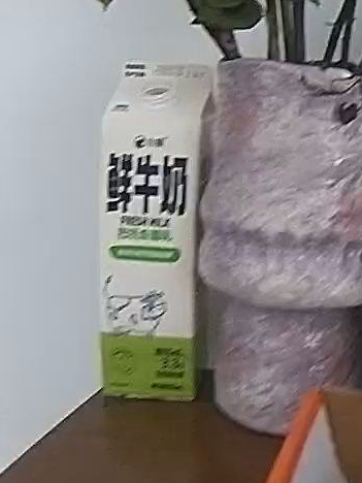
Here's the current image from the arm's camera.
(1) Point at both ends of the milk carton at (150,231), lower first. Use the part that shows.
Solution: (154,400) and (159,63)
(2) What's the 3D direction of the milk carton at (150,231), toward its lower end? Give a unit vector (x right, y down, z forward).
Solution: x=-0.01, y=0.98, z=0.21
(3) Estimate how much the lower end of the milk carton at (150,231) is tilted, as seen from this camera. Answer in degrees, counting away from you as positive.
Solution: 12
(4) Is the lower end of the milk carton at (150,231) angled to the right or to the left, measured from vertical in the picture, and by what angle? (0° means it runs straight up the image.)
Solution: Left by 1 degree.
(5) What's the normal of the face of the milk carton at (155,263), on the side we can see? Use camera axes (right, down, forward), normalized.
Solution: x=-0.20, y=0.21, z=-0.96
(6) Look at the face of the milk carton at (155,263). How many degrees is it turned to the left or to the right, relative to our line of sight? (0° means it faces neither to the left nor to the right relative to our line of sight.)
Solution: Left by 14 degrees.
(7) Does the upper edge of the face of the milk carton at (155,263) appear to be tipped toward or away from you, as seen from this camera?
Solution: Toward.
